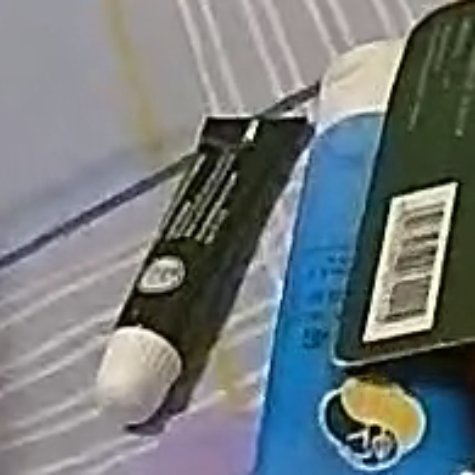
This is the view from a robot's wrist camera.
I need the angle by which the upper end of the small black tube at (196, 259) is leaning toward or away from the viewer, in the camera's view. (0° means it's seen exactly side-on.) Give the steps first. Ends: upper (273, 91); lower (123, 430)
Axis, lower to upper (right, down, forward): (0.31, -0.72, 0.63)
Result: 38° away from the viewer
